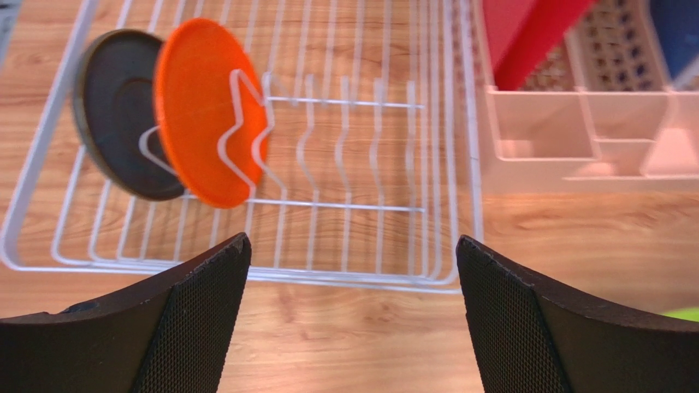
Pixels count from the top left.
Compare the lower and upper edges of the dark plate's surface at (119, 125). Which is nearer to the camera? Lower
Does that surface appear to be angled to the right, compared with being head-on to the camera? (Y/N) Y
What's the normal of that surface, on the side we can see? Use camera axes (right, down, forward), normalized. x=0.98, y=-0.08, z=-0.20
